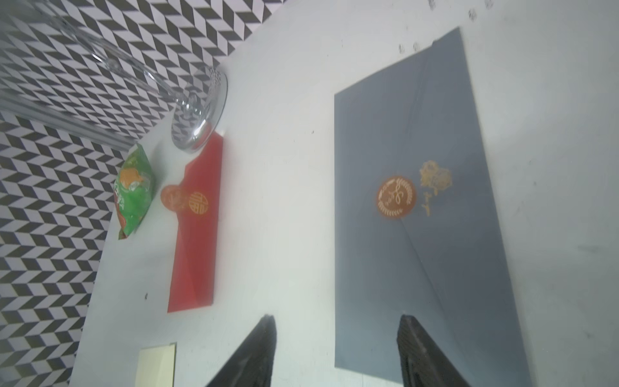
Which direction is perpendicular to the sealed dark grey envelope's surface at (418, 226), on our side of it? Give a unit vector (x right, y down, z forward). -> (-0.61, -0.28, -0.74)
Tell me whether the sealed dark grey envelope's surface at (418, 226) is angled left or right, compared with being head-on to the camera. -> left
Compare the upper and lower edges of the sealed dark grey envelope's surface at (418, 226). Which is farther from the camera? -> upper
